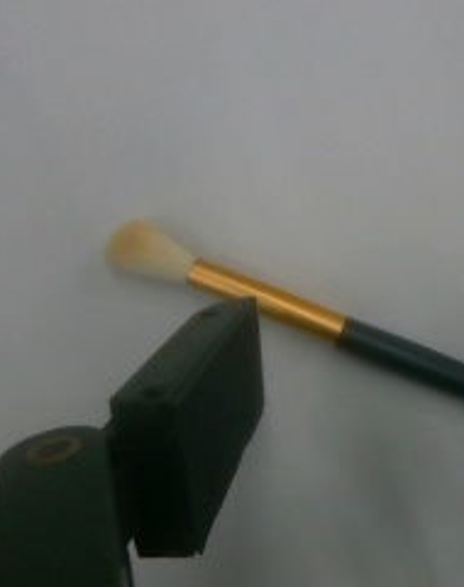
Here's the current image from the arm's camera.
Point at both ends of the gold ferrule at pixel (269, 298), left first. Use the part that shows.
(191, 267) and (342, 328)
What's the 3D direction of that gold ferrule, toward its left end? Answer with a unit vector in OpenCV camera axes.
(-0.89, -0.38, 0.26)
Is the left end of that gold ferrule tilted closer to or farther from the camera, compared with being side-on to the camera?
farther
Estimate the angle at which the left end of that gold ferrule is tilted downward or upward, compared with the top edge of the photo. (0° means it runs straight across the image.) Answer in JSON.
{"direction": "up", "degrees": 22}
